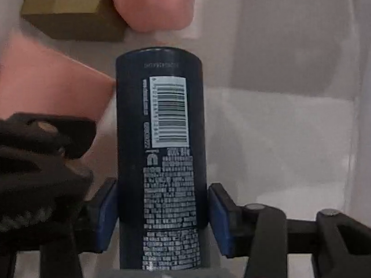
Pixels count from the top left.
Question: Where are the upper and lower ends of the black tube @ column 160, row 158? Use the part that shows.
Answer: column 161, row 47 and column 159, row 269

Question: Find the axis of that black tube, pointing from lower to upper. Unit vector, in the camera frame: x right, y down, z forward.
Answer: [0.00, -0.99, 0.11]

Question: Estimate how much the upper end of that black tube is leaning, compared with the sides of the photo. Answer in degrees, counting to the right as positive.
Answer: 0

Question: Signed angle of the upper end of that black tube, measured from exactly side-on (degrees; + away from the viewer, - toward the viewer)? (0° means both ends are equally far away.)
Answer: 3

